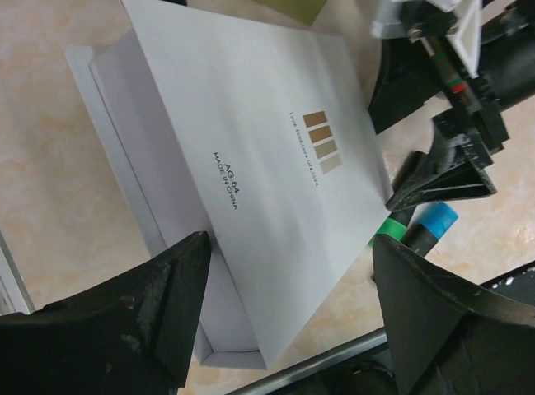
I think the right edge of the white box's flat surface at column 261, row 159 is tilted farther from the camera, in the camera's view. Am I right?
Yes

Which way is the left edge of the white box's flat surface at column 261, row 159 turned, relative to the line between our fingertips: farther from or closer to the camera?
Closer

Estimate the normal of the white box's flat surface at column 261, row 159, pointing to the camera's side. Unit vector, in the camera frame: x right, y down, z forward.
[0.76, -0.20, -0.61]

